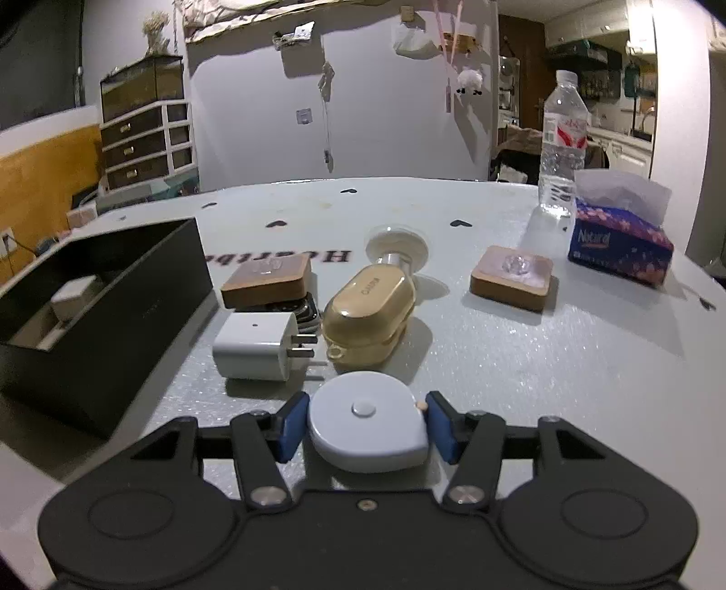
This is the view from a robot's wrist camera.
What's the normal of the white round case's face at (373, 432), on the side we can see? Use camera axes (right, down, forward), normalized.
[-0.03, -0.83, -0.55]

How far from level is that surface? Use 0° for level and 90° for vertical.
2°.

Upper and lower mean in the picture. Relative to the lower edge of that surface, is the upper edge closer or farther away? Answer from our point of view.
Farther away.

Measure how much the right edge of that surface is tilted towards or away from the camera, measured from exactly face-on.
1° towards.

